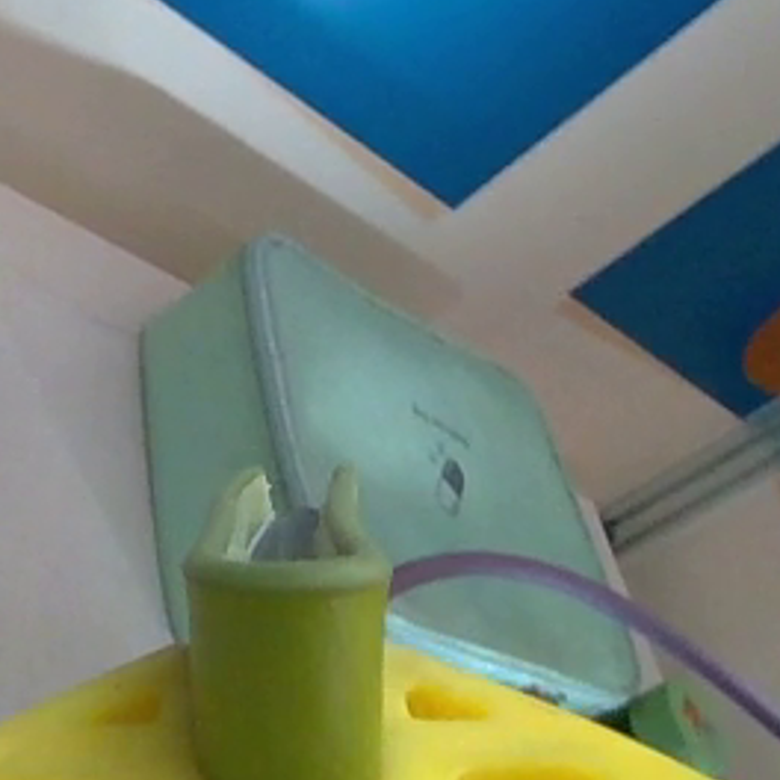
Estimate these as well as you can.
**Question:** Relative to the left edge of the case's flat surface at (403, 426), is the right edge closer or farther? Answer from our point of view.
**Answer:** Farther

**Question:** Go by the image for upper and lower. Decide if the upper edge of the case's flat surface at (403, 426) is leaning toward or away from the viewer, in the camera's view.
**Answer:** Away from the viewer

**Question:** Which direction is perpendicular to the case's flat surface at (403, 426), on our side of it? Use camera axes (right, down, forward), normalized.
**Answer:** (0.74, -0.49, -0.46)

